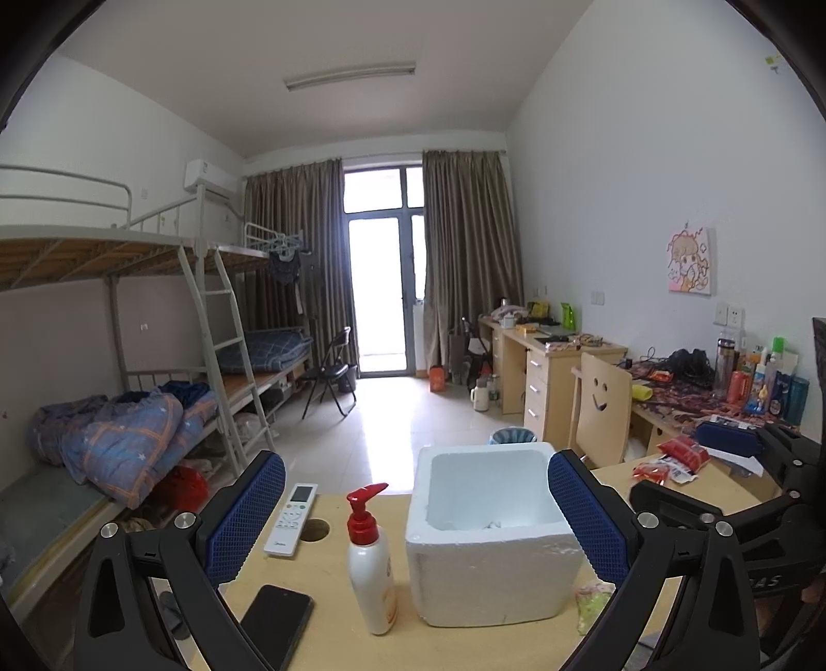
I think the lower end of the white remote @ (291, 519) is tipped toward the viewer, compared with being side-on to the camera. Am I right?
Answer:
yes
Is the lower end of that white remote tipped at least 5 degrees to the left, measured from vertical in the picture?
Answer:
yes
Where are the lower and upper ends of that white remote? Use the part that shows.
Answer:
(276, 558) and (308, 480)
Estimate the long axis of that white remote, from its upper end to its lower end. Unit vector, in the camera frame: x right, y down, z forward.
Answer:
x=0.03, y=0.17, z=-0.99
